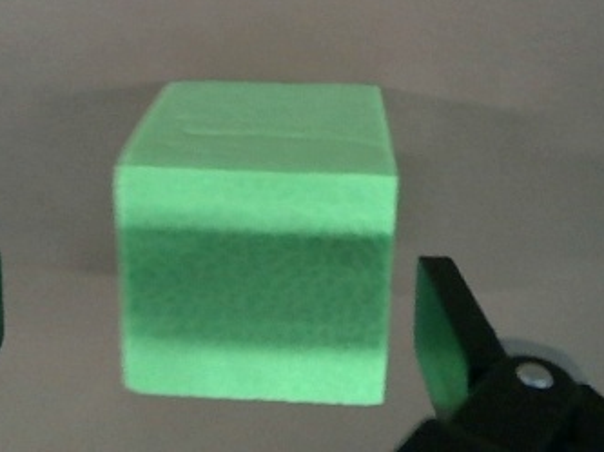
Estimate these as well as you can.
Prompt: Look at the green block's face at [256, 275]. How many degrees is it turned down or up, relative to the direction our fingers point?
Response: down by 10 degrees

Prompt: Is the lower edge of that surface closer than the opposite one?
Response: no

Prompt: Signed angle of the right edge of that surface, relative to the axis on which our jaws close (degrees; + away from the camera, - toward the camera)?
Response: -5

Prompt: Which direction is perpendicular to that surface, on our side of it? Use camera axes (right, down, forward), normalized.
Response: x=-0.03, y=0.51, z=-0.86

